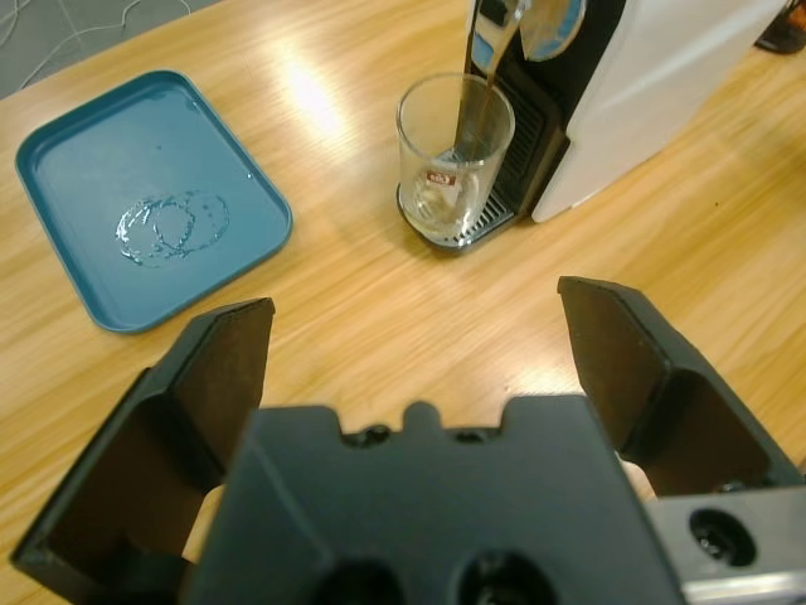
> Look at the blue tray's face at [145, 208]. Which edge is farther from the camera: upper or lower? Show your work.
Normal (right, down, forward): [0.02, -0.36, -0.93]
Result: Upper
